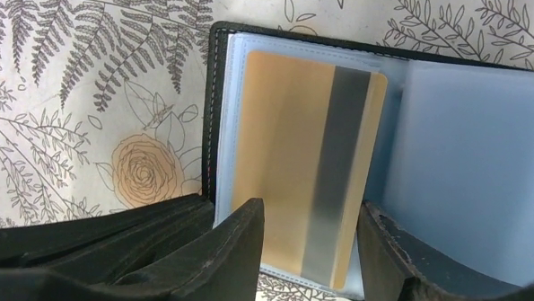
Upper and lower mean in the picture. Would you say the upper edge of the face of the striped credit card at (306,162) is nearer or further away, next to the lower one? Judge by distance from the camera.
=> nearer
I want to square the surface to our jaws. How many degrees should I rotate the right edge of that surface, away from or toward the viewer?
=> turn it 22 degrees away from the viewer
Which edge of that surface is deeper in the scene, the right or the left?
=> the left edge
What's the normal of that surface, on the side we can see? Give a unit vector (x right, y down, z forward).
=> (-0.48, 0.19, -0.86)
